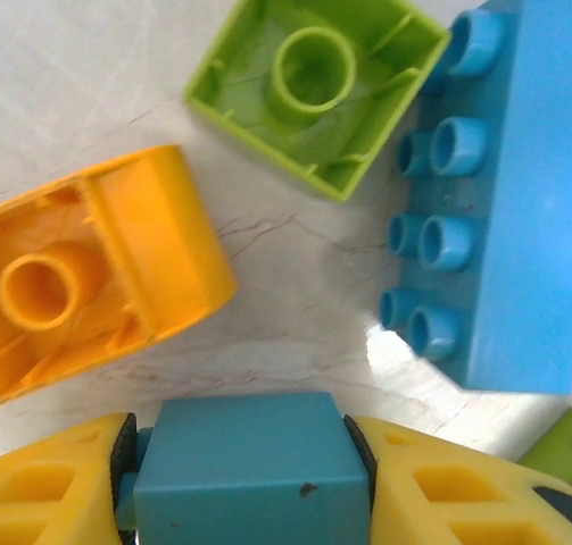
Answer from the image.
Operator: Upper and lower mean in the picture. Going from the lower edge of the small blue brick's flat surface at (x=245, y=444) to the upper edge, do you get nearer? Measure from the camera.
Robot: no
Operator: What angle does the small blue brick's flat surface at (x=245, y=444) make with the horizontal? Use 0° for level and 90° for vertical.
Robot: 89 deg
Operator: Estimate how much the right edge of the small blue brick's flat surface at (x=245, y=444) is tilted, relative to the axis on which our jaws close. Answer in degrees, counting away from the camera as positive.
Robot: -2
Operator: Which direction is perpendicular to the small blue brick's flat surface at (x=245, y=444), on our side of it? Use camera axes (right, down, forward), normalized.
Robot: [-0.03, -0.99, -0.16]
